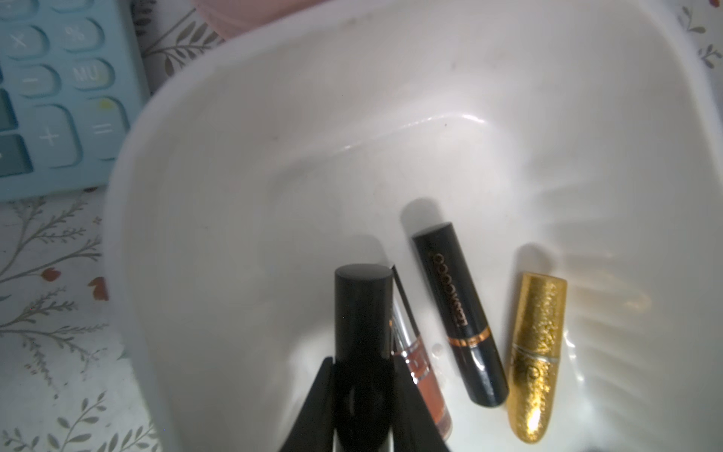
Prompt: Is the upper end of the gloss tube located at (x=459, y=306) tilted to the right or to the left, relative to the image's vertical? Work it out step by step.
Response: Ends: upper (x=432, y=226); lower (x=493, y=406)
Result: left

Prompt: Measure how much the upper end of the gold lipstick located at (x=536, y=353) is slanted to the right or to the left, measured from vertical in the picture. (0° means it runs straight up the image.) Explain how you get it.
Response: Ends: upper (x=544, y=274); lower (x=526, y=442)
Result: 6° right

